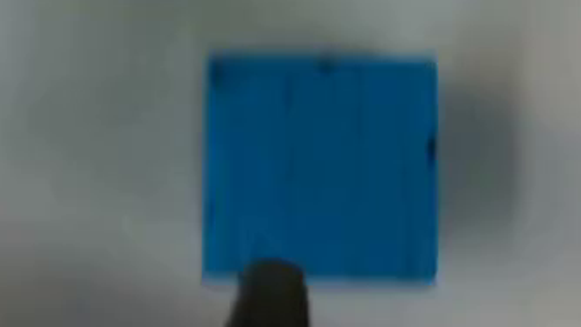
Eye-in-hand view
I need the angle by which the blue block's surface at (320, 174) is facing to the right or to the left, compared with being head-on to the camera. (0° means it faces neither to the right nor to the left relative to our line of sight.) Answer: 4° right.
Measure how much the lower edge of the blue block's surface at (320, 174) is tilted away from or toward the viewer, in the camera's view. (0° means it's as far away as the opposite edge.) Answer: 0°.
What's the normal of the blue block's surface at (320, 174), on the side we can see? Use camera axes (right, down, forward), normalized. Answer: (0.03, -0.01, -1.00)
